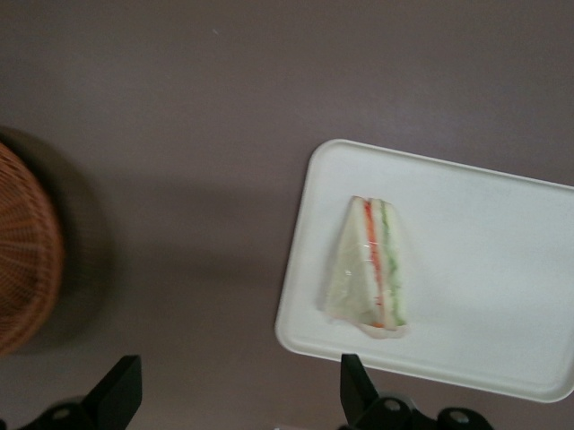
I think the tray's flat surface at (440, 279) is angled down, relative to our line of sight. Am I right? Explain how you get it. Normal (right, down, forward): x=-0.05, y=0.17, z=-0.98
Result: yes
